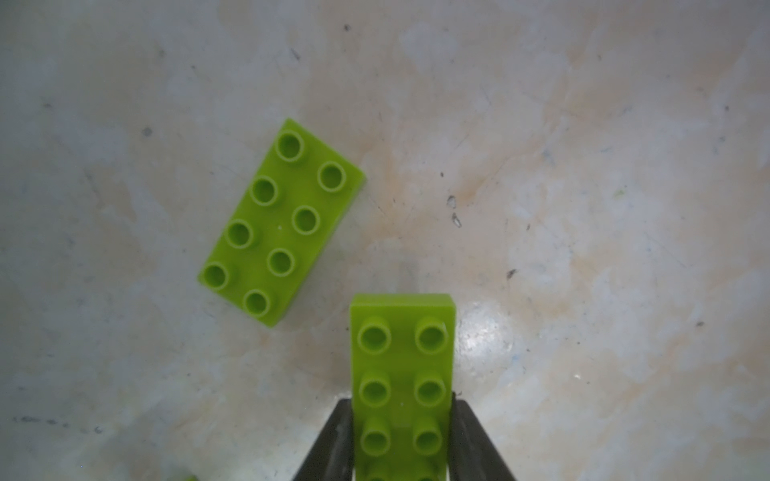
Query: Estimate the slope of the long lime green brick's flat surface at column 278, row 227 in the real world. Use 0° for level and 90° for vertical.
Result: 3°
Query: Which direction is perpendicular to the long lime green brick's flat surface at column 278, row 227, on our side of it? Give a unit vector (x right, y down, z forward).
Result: x=0.06, y=0.10, z=-0.99
